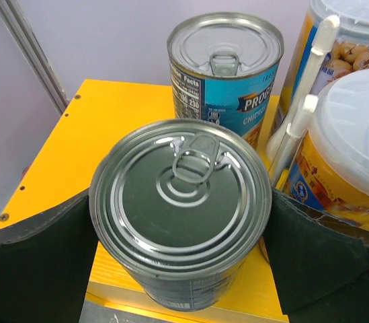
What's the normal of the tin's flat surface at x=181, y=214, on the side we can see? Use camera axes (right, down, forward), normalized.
(-0.03, -0.58, -0.82)
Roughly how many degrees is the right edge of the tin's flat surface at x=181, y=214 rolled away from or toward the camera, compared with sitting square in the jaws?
2 degrees toward
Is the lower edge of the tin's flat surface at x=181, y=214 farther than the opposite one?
no
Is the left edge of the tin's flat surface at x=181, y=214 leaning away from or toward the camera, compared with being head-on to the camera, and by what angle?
3 degrees away
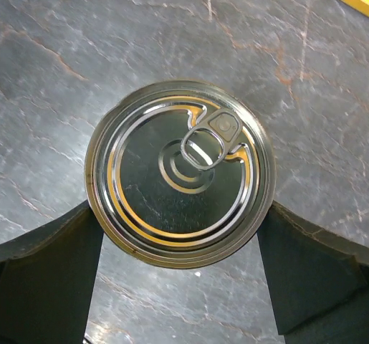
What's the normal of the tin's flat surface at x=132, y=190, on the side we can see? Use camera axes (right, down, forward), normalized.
(-0.02, -0.05, -1.00)
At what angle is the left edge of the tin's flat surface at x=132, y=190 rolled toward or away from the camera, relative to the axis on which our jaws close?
1 degree away
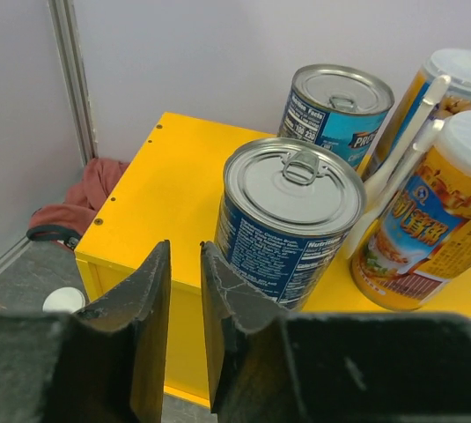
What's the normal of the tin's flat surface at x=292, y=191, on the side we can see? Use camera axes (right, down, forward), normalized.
(0.19, -0.66, -0.72)
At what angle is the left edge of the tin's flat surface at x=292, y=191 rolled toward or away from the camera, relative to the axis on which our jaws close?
5 degrees toward
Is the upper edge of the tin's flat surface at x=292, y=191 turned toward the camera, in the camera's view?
no
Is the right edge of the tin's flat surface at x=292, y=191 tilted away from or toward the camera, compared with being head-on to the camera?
away
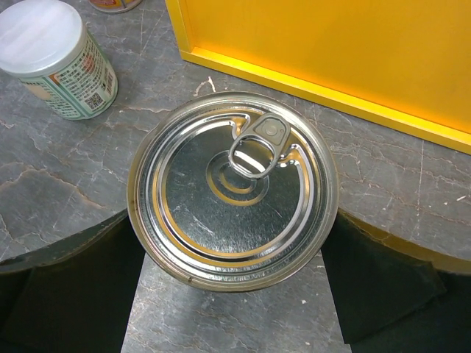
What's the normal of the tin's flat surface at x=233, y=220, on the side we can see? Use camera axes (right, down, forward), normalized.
(-0.06, -0.30, -0.95)
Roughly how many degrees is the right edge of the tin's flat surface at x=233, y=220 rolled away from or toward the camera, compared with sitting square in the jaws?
4 degrees toward
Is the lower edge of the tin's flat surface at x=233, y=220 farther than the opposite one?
no
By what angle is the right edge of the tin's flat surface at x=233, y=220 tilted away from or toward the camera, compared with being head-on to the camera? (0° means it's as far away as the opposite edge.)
4 degrees toward
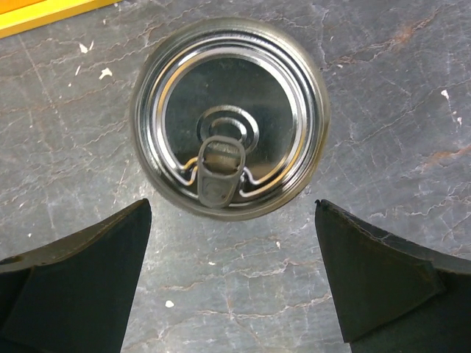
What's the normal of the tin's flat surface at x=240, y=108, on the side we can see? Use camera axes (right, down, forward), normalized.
(-0.04, 0.19, -0.98)
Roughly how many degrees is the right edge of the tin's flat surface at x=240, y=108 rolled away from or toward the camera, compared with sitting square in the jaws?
2 degrees toward
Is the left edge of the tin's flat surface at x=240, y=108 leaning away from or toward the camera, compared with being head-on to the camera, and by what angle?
1 degree away
